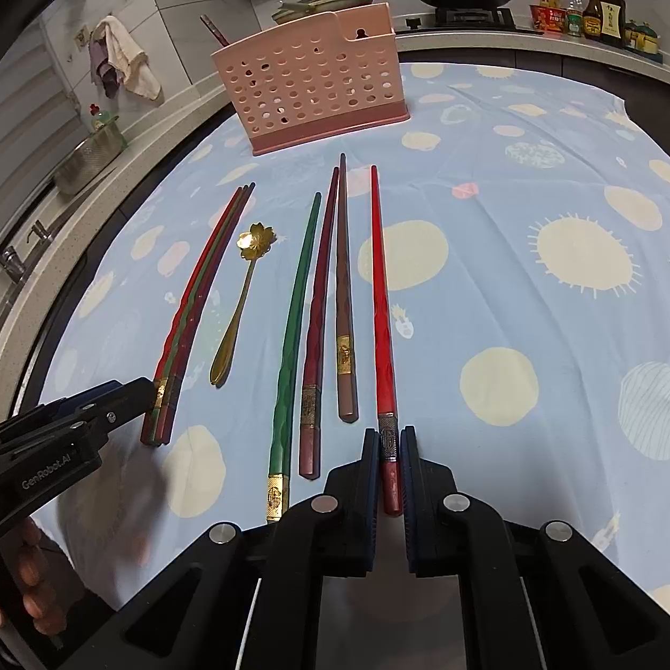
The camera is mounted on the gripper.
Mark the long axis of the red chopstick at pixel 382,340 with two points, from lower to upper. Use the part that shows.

393,516 and 373,165

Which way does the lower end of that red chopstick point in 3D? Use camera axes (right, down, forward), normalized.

[-0.03, 0.82, -0.56]

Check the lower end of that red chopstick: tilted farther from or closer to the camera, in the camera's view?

closer

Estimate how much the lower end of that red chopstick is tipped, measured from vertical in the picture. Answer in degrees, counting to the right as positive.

3

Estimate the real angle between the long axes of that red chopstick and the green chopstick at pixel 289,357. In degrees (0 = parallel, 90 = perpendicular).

1°

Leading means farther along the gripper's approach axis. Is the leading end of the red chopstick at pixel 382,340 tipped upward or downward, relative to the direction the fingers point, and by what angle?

45° up

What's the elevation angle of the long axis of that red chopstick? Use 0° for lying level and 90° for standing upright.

1°

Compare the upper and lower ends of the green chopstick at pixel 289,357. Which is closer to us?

lower

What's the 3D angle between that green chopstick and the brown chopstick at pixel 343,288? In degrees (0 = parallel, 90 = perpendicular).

4°

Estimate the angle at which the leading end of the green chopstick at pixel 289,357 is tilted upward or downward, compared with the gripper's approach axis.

45° up

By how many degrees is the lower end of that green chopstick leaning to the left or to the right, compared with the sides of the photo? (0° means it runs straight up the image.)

7° left

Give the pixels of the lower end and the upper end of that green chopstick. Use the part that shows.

277,523 and 319,192

